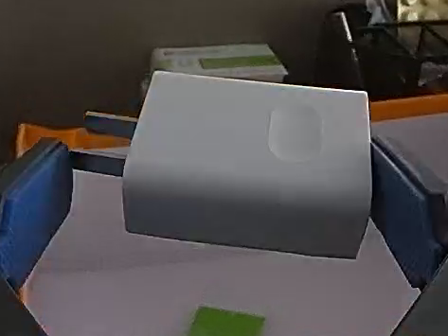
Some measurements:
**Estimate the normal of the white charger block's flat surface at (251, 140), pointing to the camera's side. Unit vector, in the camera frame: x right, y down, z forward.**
[0.01, -0.70, -0.72]

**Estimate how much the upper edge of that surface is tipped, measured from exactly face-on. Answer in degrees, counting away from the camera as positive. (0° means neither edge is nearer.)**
46

